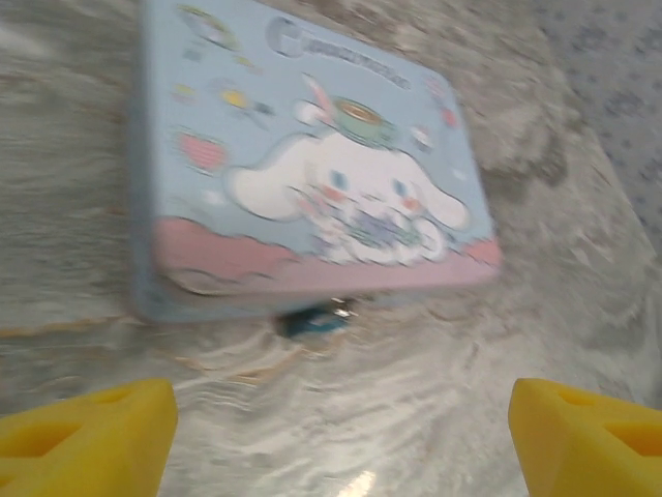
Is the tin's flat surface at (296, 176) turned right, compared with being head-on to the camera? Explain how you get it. Normal (right, down, forward): (0.54, -0.31, -0.78)
Result: yes
